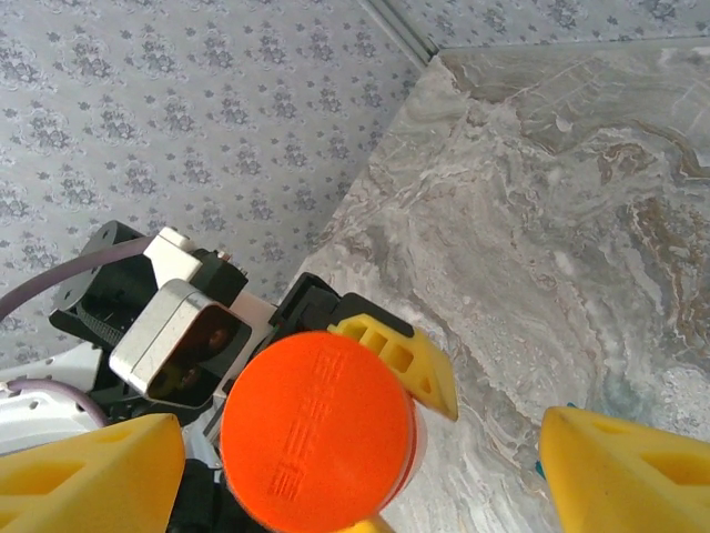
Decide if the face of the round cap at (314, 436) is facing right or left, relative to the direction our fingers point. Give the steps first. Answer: Normal (right, down, forward): [-0.14, -0.26, -0.96]
Fingers: [0.00, -0.43, 0.91]
Result: Left.
